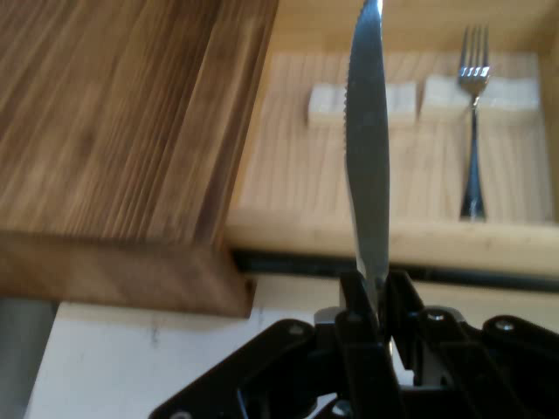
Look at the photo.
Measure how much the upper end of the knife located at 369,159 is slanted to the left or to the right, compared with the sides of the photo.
1 degree to the left
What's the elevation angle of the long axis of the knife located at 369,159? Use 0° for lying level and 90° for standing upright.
39 degrees
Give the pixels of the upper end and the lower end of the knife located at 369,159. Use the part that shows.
366,0 and 372,308
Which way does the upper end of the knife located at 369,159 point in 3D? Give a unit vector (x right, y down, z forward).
[-0.04, -0.99, -0.12]
